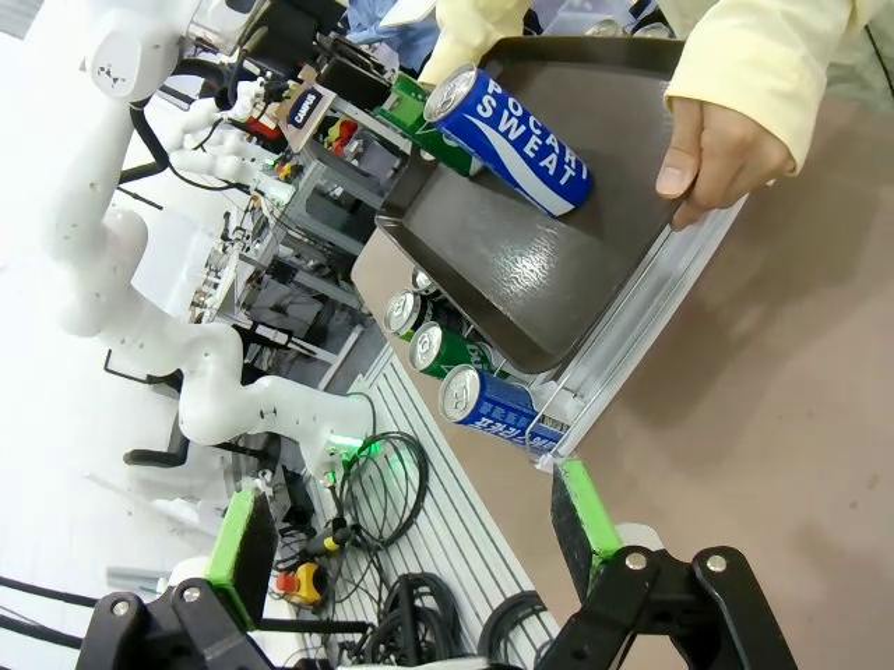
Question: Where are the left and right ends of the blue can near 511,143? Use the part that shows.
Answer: 436,87 and 583,202

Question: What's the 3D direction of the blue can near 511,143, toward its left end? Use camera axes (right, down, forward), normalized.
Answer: (-0.78, -0.42, -0.46)

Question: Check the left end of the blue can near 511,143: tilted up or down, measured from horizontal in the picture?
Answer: Up.

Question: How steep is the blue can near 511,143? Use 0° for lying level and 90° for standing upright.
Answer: 81°.

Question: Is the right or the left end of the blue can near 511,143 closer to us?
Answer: Left.

